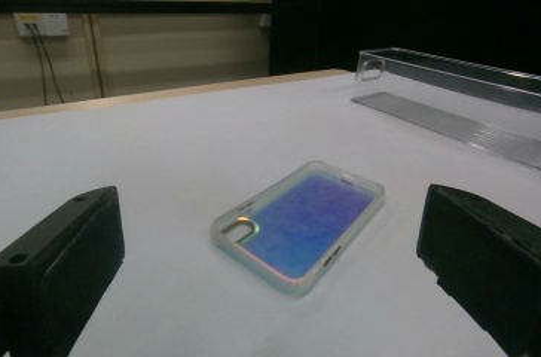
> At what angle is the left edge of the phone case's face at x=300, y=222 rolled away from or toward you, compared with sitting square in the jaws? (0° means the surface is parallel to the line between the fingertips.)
toward by 4°
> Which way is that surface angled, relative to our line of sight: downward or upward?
up
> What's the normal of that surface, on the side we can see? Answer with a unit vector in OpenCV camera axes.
(0.12, -0.84, -0.54)
